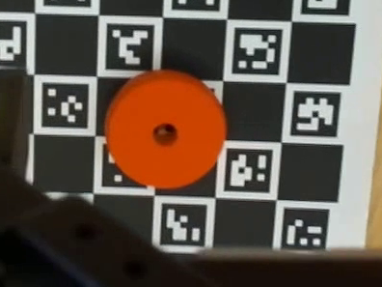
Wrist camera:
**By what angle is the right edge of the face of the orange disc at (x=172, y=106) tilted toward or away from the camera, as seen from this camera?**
5° away

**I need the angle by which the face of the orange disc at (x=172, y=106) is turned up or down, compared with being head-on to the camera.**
20° down

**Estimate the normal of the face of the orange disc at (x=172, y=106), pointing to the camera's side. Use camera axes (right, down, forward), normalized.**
x=0.11, y=0.39, z=-0.91

